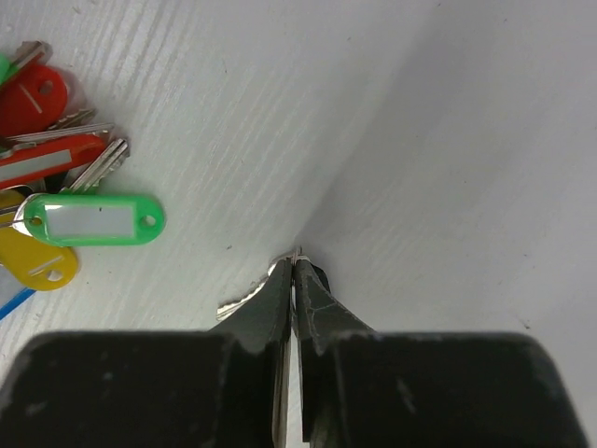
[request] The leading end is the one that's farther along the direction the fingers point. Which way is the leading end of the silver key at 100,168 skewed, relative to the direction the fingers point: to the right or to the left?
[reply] Right
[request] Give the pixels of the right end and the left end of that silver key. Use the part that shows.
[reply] 128,143 and 70,195
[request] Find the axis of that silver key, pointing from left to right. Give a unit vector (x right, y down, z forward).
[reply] [0.77, -0.63, -0.06]
